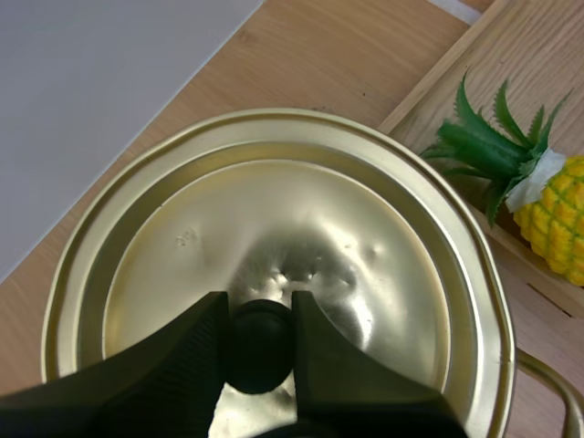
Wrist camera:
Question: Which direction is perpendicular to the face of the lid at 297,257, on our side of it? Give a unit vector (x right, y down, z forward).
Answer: [-0.10, -0.06, -0.99]

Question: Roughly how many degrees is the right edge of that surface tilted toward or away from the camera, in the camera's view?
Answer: Toward the camera by 5 degrees.

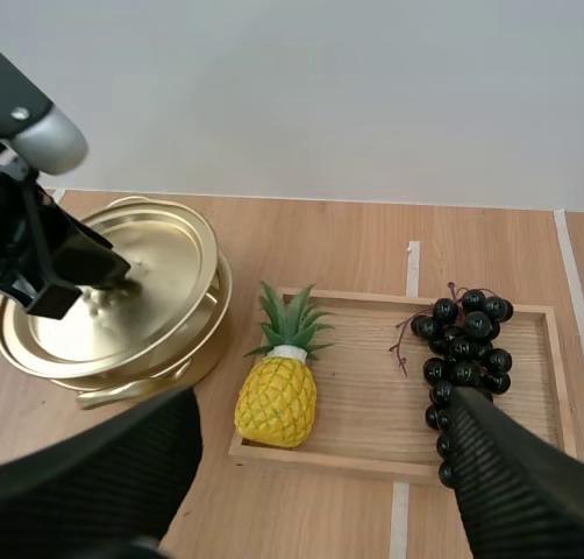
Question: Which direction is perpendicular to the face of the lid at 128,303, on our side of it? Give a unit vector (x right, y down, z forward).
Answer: [-0.20, -0.61, -0.77]

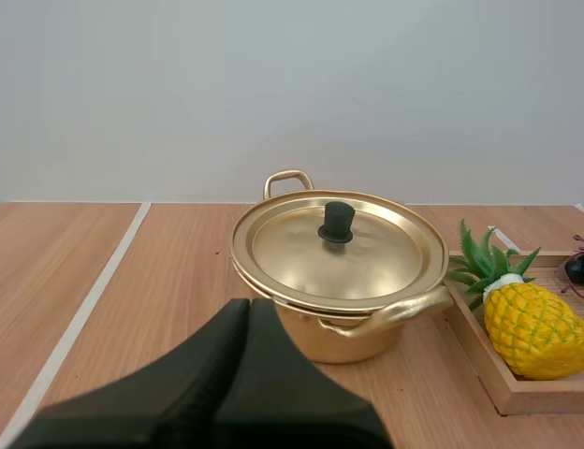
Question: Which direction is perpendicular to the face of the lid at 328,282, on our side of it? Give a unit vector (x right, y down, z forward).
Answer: [0.01, -0.86, -0.51]

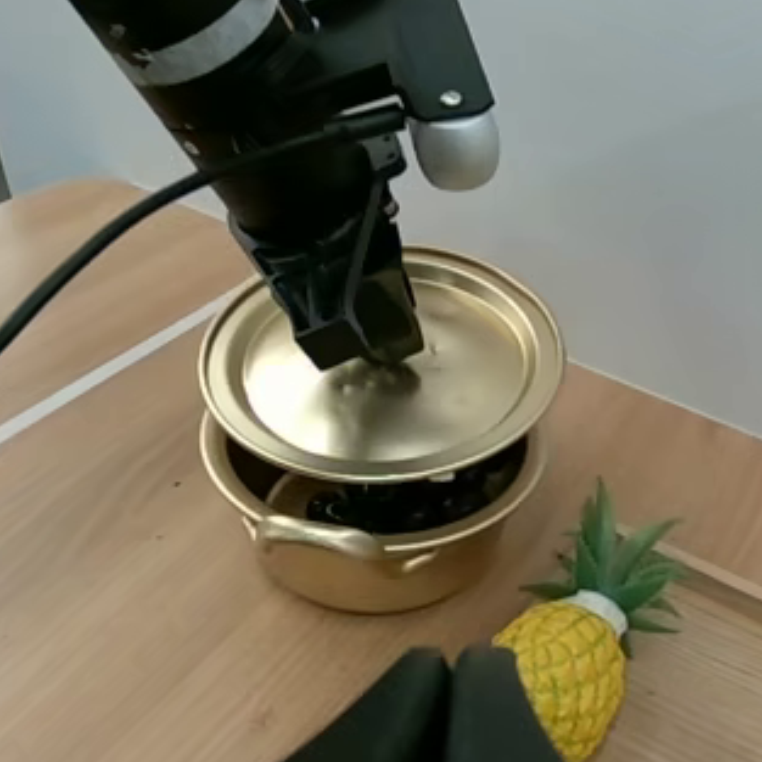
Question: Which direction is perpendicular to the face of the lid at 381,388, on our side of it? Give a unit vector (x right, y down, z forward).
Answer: [-0.04, -0.74, -0.67]

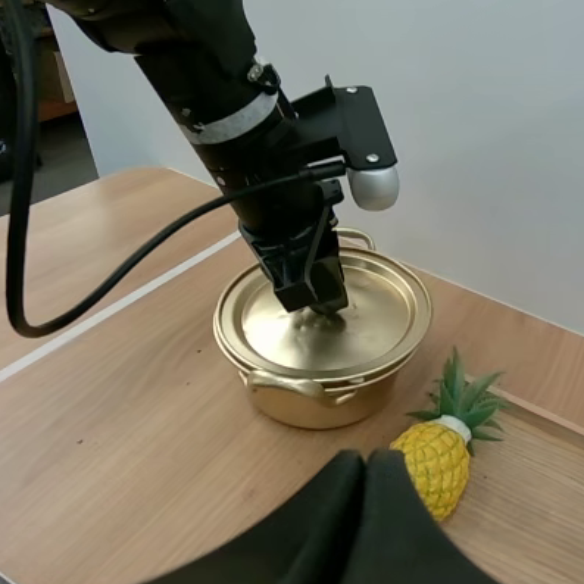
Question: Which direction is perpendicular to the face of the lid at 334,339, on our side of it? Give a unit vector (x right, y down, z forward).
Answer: [-0.03, -0.80, -0.59]

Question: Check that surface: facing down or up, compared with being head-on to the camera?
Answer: Up.

